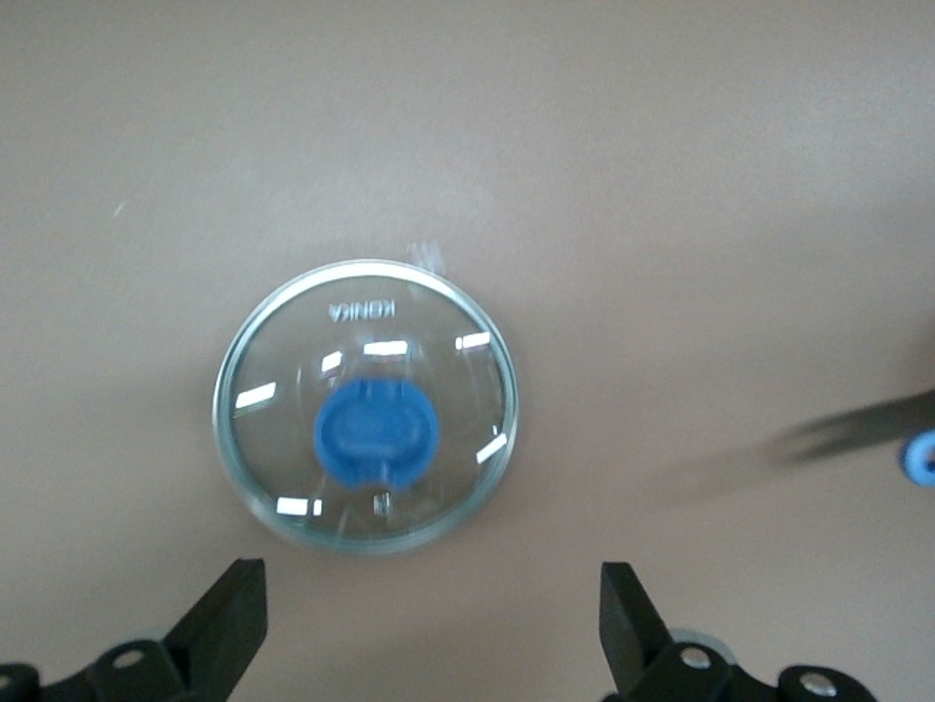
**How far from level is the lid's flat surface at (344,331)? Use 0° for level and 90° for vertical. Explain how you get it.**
Normal (right, down, forward): x=0.18, y=0.15, z=-0.97
Up: x=0.19, y=0.13, z=-0.97
Result: 1°.

